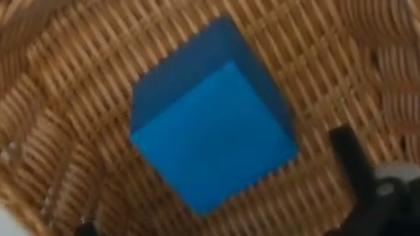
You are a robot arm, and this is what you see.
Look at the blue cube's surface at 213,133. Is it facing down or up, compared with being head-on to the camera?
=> down
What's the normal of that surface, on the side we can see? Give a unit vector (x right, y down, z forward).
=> (0.01, 0.50, -0.87)
